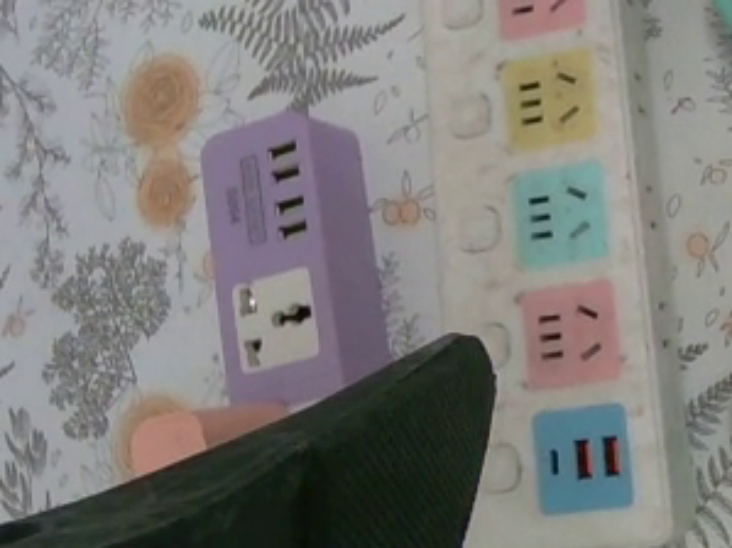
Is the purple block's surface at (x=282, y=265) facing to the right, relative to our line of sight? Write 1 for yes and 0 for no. 0
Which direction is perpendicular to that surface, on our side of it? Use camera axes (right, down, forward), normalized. [-0.56, -0.09, -0.82]
